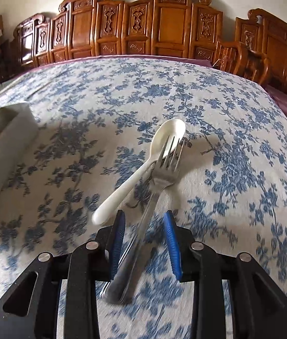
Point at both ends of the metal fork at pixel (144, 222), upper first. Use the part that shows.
(177, 139) and (109, 302)
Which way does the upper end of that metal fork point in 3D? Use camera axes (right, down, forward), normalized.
[0.37, -0.75, 0.56]
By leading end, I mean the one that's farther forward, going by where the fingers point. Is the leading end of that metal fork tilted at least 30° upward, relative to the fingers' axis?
yes
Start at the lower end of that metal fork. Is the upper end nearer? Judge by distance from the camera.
no
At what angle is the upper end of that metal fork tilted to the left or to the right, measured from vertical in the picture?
23° to the right
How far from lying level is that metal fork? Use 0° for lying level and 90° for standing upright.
1°
